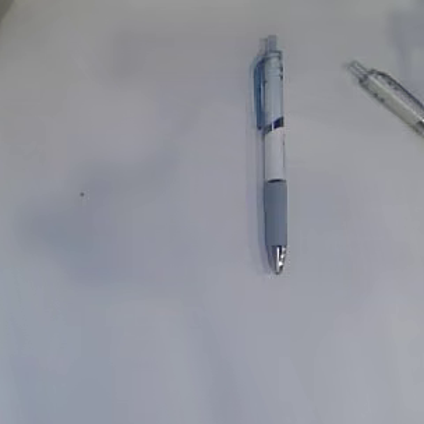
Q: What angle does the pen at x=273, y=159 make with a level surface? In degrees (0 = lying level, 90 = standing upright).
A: 1°.
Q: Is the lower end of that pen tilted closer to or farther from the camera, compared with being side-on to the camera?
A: Closer.
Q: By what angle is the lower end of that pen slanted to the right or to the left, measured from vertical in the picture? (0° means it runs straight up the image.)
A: Right by 3°.
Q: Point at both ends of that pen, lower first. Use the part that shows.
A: x=279, y=273 and x=267, y=37
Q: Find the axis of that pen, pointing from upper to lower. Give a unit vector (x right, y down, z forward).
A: x=0.05, y=0.95, z=-0.31
